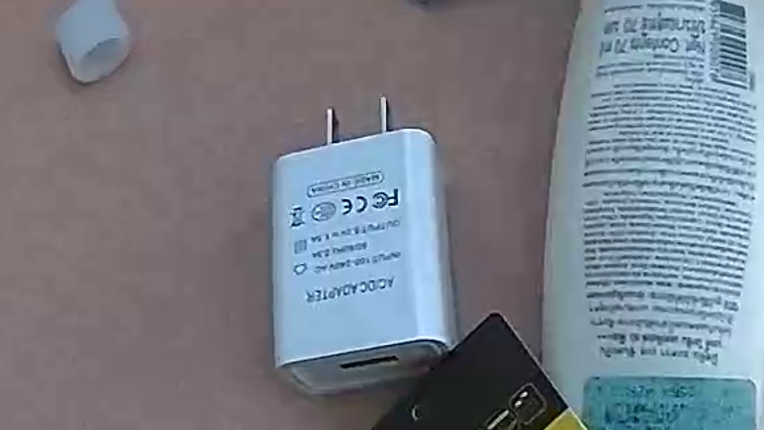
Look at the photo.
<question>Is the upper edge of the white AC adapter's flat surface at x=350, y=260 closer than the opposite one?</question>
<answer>Nope.</answer>
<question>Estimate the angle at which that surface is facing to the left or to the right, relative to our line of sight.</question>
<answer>19 degrees to the left.</answer>
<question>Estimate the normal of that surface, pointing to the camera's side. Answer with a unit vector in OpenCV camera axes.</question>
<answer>[-0.27, -0.45, -0.85]</answer>
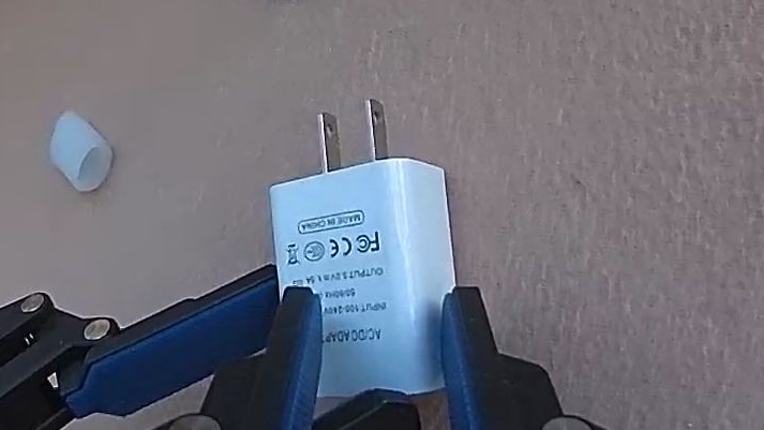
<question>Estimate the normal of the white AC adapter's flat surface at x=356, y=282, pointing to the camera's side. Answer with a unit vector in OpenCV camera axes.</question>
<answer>[-0.52, -0.11, -0.85]</answer>
